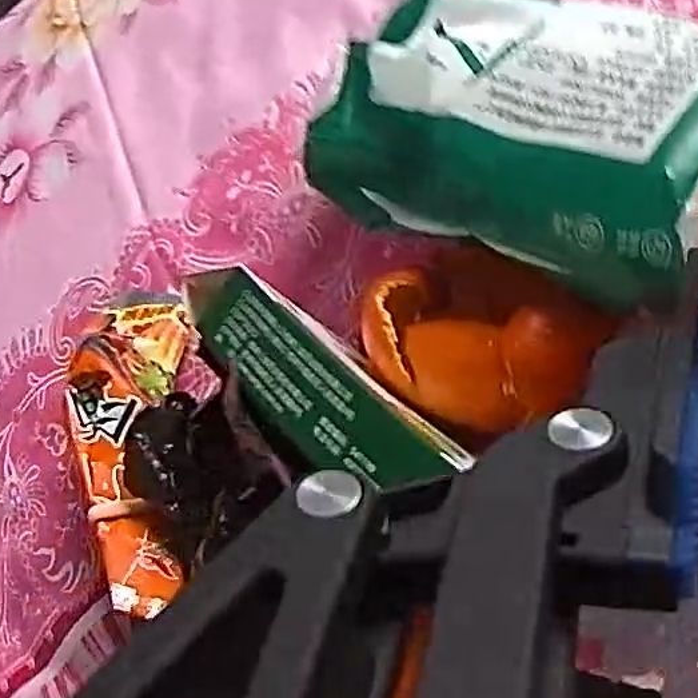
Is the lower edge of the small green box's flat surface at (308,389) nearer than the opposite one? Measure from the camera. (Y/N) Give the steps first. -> Normal (right, down, forward): [-0.54, -0.33, -0.77]
Result: Y
